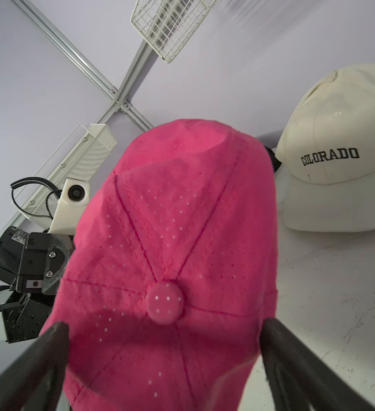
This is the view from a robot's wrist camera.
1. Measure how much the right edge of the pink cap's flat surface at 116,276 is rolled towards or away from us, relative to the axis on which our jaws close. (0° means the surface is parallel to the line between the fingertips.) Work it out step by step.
Normal (right, down, forward): [0.05, -0.19, -0.98]
Line between the fingertips: [0.99, 0.01, 0.10]
Result: 3° towards us
